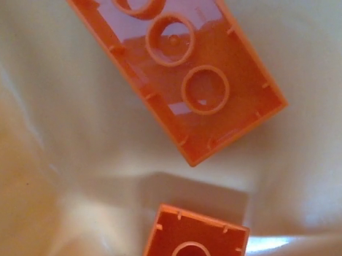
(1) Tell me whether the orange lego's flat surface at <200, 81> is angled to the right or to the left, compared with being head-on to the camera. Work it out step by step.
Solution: Normal (right, down, forward): x=-0.27, y=0.21, z=-0.94
Result: to the left
